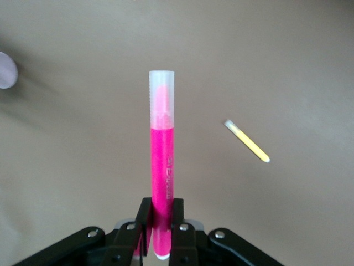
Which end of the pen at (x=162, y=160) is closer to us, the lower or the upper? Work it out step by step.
Ends: lower (x=163, y=259); upper (x=161, y=70)
Axis, upper to lower (right, down, forward): x=0.00, y=0.98, z=0.21
Result: Upper
